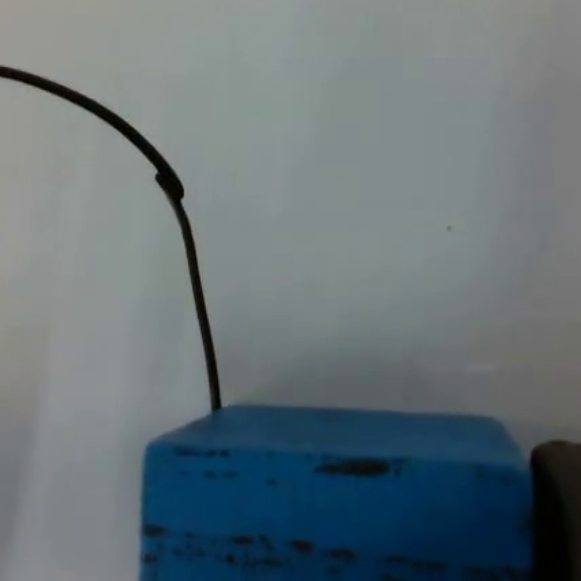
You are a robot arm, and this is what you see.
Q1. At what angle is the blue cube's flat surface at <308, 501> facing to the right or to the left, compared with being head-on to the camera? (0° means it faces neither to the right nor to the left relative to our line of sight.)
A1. to the left by 12 degrees

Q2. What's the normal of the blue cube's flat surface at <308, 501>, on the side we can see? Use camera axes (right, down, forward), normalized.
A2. [-0.23, -0.14, -0.96]

